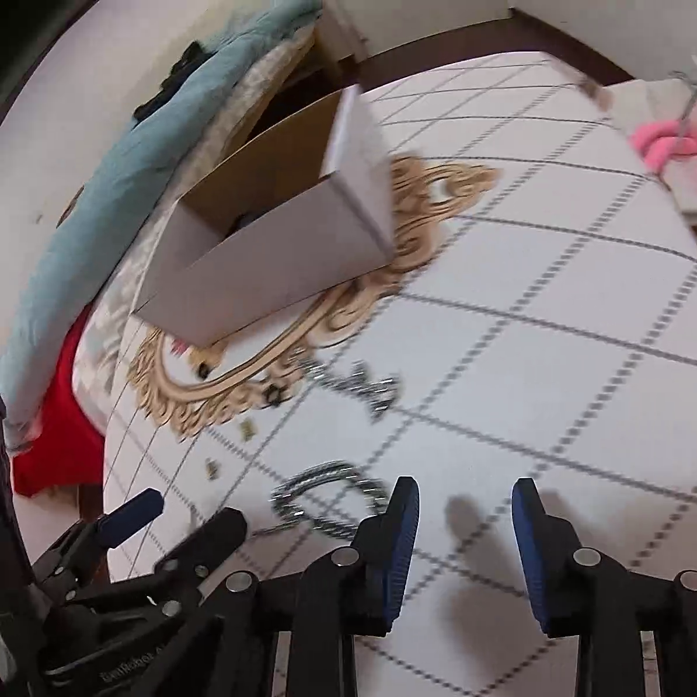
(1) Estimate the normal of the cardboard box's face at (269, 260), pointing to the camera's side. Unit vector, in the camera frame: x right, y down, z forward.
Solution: x=0.04, y=0.89, z=-0.45
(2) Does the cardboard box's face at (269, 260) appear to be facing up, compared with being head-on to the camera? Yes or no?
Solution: No
